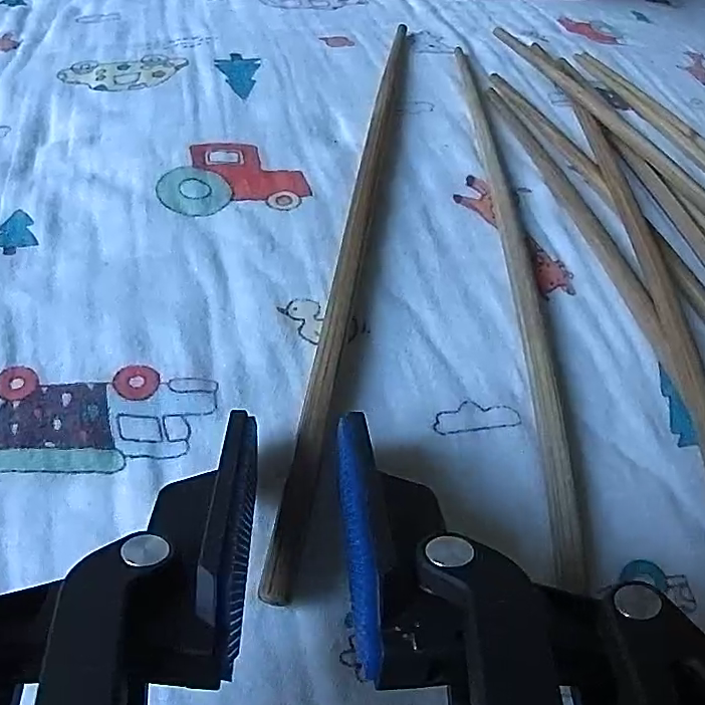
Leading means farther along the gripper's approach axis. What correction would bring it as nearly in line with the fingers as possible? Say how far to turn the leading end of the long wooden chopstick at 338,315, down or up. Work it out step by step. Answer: Ends: upper 400,25; lower 269,603
Axis, lower to upper (right, down, forward): x=0.16, y=-0.81, z=0.56
Fingers: x=-0.09, y=-0.38, z=0.92
Result: turn it 34° down
